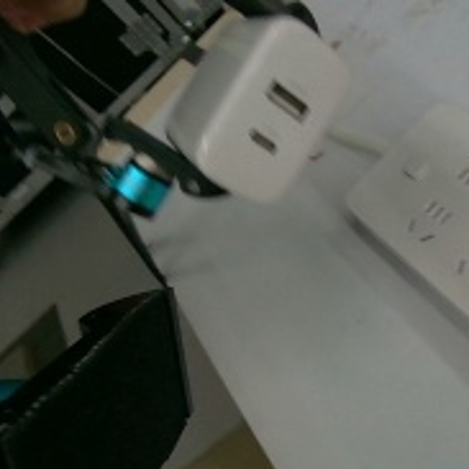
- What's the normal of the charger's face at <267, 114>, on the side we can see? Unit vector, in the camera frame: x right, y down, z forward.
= [0.23, 0.24, -0.94]
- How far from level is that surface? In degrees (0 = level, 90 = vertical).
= 72 degrees
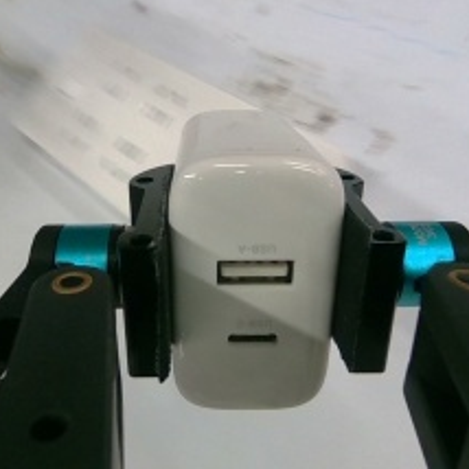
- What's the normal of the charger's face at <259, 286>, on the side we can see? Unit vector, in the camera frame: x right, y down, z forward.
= [0.09, 0.34, -0.94]
